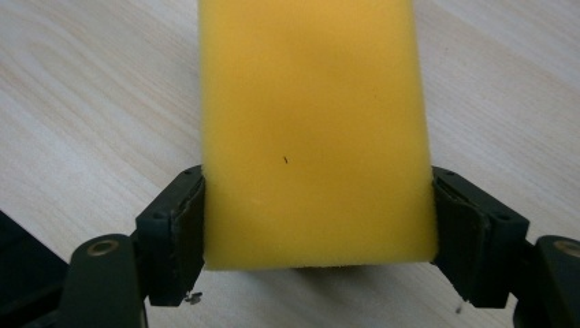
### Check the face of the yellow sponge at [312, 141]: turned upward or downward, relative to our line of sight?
Upward

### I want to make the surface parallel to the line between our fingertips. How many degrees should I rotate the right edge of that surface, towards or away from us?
Turn it away from us by 1 deg

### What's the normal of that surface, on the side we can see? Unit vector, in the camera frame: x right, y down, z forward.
(-0.01, -0.08, -1.00)

